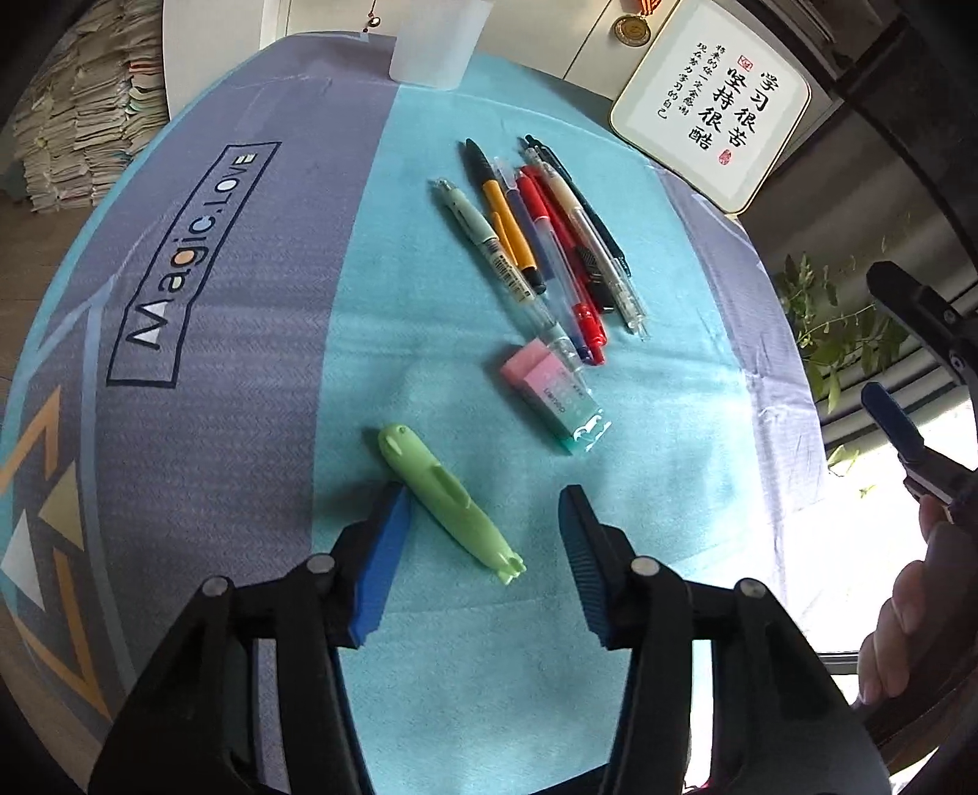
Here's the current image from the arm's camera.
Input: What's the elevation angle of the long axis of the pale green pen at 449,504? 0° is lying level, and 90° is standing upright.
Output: 2 degrees
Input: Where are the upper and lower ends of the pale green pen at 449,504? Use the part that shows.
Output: 385,427 and 516,577
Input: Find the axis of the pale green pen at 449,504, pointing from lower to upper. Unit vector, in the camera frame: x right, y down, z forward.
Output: (-0.66, -0.75, 0.11)
